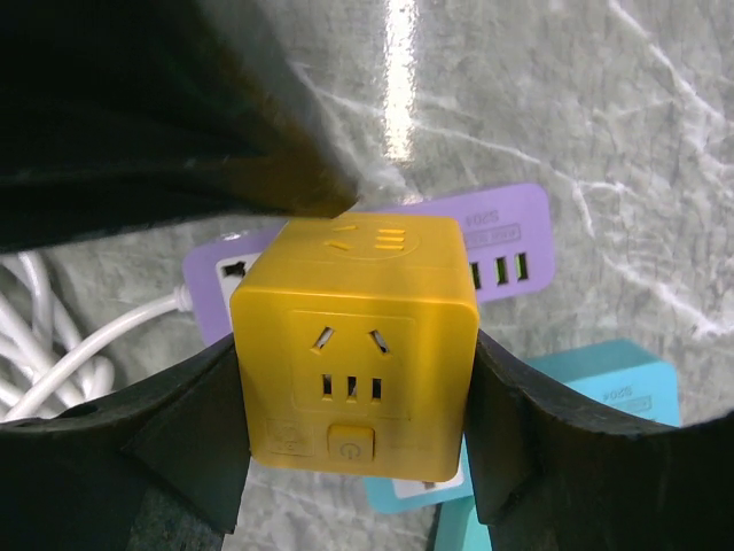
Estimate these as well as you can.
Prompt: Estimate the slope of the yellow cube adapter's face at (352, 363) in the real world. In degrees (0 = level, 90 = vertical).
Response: 15 degrees

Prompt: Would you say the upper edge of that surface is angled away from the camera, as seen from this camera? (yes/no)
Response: no

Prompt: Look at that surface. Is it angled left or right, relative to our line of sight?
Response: left

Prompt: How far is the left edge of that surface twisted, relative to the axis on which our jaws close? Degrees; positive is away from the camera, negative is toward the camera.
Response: 5

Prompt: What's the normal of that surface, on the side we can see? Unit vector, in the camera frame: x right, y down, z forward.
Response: (-0.11, 0.40, -0.91)

